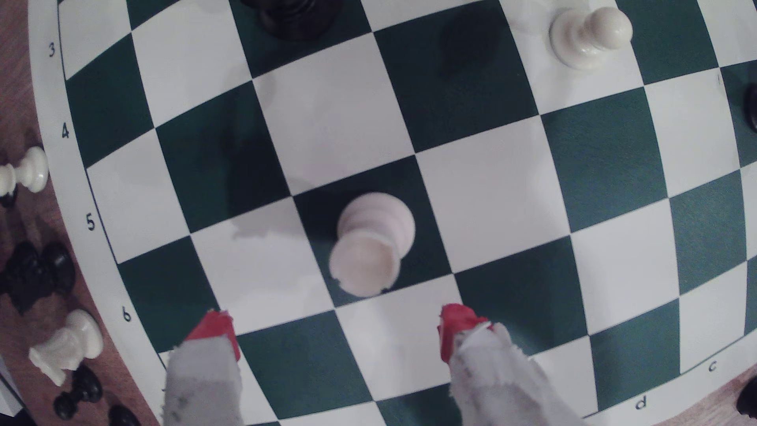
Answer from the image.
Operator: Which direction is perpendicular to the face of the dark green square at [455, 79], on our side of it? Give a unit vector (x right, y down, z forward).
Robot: x=-0.08, y=0.22, z=-0.97
